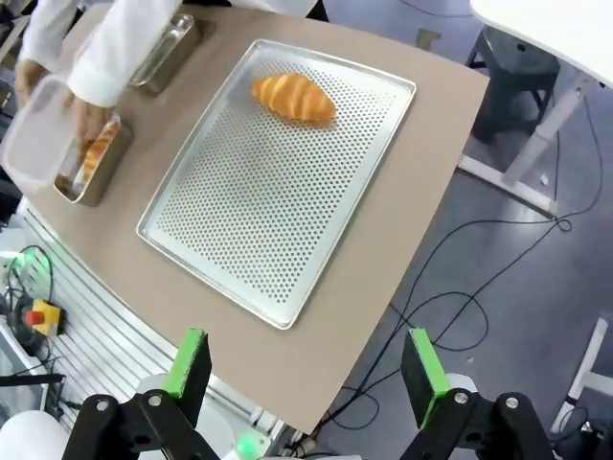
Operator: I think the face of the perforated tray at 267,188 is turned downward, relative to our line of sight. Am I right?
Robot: no
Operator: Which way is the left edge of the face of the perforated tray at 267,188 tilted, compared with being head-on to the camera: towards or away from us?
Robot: away from us
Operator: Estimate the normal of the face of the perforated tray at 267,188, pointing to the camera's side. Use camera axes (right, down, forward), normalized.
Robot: (-0.23, -0.23, -0.95)
